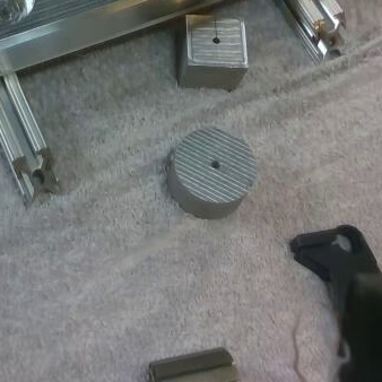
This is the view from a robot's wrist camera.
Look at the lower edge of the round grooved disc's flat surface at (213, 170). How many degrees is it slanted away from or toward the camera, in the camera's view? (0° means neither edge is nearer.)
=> 24 deg toward the camera
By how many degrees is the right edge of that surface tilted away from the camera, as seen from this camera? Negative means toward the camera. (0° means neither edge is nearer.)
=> 13
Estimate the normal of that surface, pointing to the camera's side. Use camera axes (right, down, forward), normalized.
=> x=0.18, y=-0.37, z=-0.91
